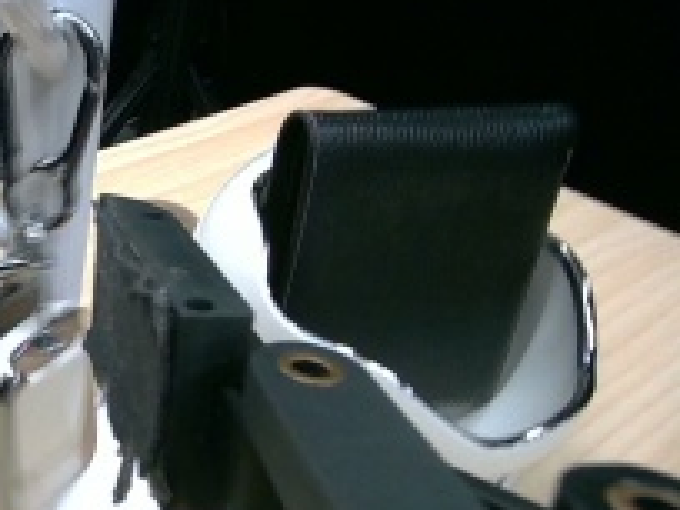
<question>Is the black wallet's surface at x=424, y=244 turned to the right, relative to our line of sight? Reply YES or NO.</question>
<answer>YES</answer>
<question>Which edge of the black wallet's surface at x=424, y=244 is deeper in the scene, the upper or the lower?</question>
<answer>lower</answer>
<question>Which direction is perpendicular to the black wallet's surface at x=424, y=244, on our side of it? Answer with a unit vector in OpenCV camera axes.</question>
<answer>x=0.50, y=0.39, z=-0.77</answer>
